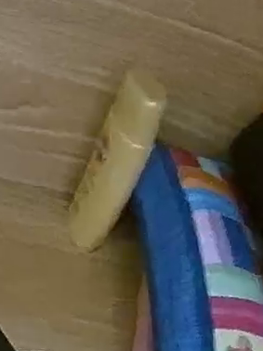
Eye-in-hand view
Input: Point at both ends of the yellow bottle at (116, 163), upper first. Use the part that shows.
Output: (149, 75) and (76, 248)
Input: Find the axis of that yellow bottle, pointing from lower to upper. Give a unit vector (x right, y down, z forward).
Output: x=0.39, y=-0.79, z=-0.47
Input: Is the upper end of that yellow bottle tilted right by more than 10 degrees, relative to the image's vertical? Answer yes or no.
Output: Yes.
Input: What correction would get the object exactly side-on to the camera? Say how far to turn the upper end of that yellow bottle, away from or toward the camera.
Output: Turn it away from the camera by 29 degrees.
